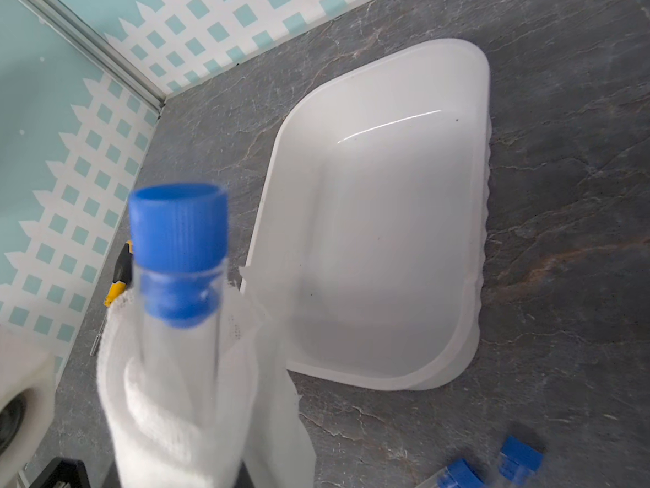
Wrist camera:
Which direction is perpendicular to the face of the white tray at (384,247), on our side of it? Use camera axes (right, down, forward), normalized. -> [-0.45, -0.41, -0.80]
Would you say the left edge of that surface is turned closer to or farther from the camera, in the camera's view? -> farther
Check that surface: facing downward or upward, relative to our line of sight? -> up
